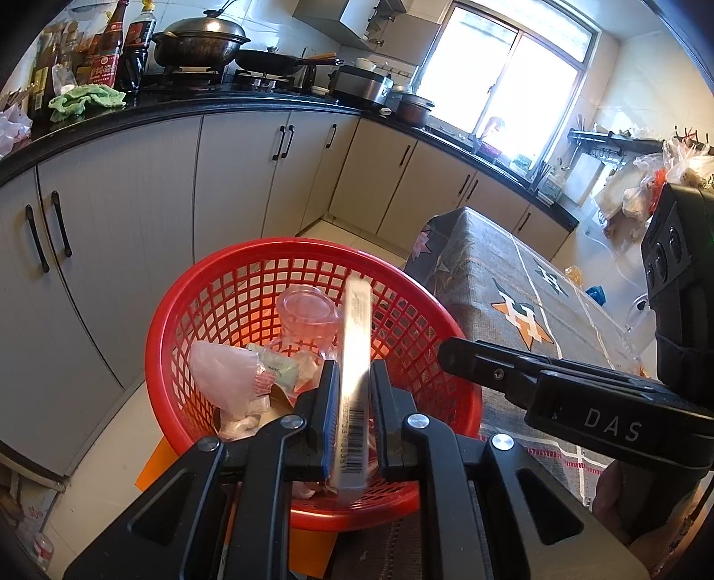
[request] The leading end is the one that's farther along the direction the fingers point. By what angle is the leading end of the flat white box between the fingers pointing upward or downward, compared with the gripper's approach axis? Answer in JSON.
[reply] {"direction": "up", "degrees": 43}
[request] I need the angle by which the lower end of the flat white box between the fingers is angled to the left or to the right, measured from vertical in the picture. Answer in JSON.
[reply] {"direction": "left", "degrees": 3}
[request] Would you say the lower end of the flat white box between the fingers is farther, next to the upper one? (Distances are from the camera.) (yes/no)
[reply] no
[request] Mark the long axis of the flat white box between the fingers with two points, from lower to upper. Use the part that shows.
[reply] x=347, y=506 and x=359, y=272
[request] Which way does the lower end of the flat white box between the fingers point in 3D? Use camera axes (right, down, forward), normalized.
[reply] x=-0.04, y=0.84, z=-0.54
